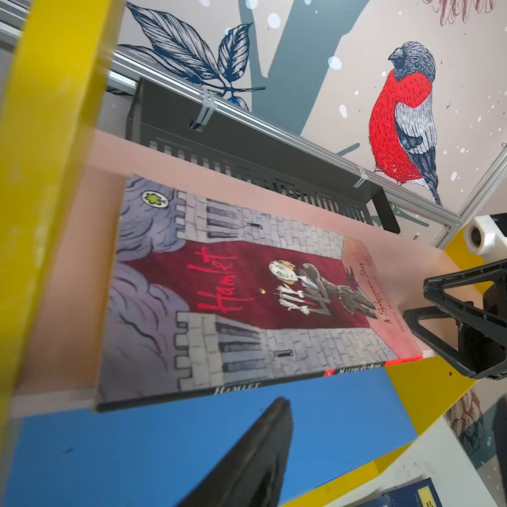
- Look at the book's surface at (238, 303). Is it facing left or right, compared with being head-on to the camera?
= right
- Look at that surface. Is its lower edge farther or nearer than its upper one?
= nearer
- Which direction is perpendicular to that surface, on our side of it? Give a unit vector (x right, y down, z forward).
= (0.42, -0.69, -0.59)
